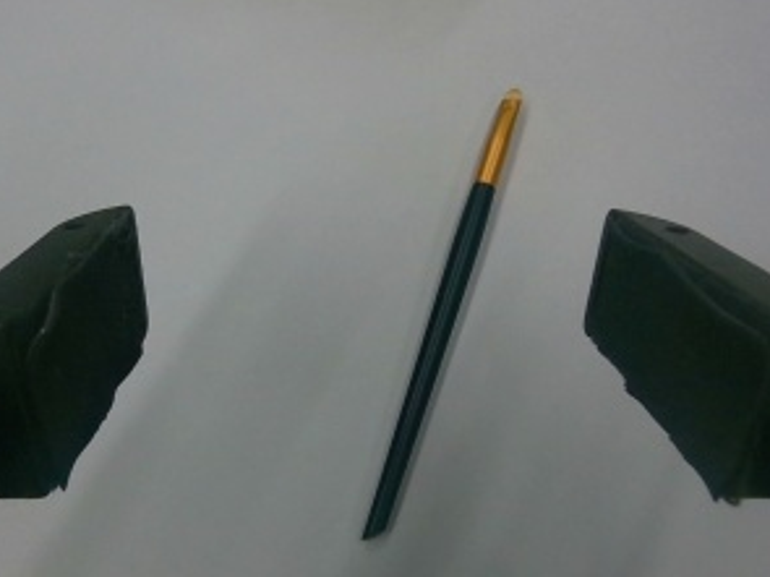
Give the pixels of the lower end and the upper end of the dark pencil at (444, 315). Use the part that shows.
(372, 542) and (514, 91)
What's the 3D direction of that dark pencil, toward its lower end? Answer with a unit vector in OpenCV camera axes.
(-0.32, 0.90, -0.31)
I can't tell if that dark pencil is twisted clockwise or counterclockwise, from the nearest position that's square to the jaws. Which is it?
Clockwise.
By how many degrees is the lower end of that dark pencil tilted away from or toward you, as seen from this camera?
Toward me by 20 degrees.
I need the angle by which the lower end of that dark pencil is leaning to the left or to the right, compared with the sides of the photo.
To the left by 17 degrees.
